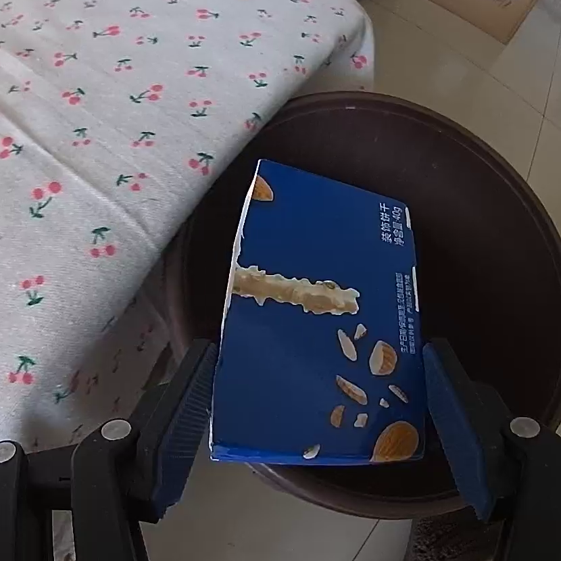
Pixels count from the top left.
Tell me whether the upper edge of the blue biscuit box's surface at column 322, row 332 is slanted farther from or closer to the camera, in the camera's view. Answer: Farther from the camera.
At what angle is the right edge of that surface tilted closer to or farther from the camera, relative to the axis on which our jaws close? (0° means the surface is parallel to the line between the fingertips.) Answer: 21 degrees farther from the camera.
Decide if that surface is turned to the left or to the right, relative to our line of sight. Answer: To the right.
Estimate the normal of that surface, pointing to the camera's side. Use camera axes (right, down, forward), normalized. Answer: (0.29, -0.39, -0.88)
